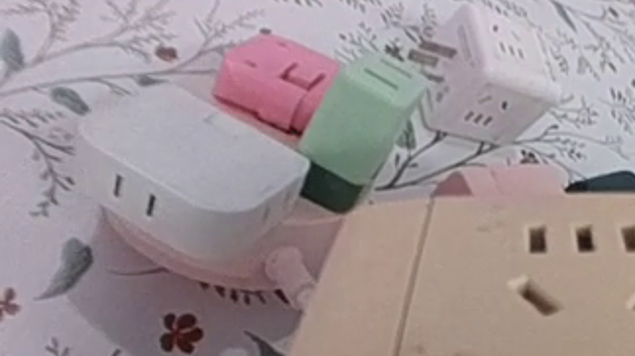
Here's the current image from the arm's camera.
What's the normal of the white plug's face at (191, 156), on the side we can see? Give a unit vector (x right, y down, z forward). x=0.22, y=-0.80, z=-0.56
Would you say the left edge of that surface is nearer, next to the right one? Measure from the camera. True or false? True.
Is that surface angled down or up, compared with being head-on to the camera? Up.
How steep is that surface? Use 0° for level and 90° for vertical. 19 degrees.
